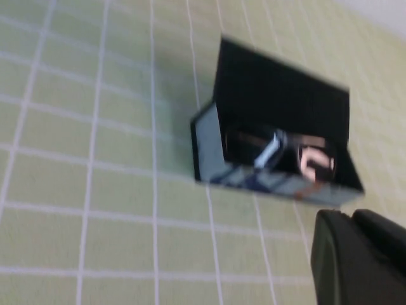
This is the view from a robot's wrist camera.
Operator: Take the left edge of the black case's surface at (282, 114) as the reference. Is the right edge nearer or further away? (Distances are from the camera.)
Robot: Further away.
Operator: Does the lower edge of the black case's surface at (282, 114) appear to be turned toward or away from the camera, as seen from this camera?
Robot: Toward.
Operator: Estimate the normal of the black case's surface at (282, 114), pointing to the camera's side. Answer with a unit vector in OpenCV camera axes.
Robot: x=0.47, y=-0.17, z=-0.86
